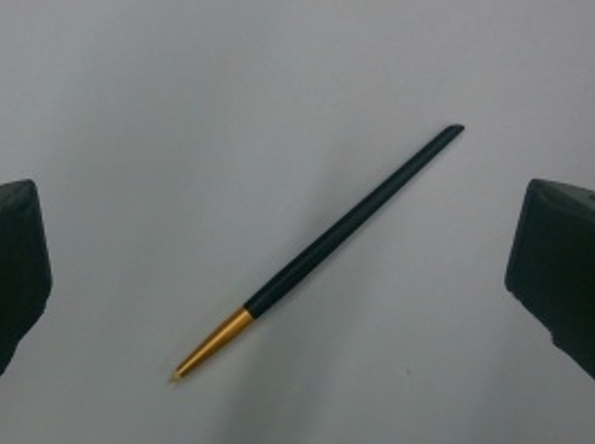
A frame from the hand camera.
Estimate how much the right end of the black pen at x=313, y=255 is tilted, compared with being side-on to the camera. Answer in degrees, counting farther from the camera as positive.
6
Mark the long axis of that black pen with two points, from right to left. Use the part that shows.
x=460, y=124 and x=172, y=380
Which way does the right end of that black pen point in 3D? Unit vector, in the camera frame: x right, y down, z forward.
x=0.74, y=-0.66, z=0.11
